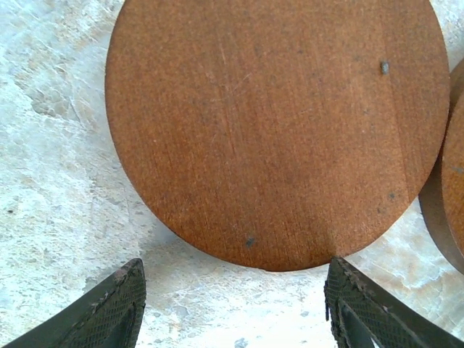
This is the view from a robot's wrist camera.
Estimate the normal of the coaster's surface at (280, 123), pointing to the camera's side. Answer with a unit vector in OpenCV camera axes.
(0.12, 0.10, -0.99)
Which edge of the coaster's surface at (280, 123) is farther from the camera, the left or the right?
The right edge
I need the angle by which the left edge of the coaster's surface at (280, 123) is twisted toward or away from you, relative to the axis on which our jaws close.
7° toward me
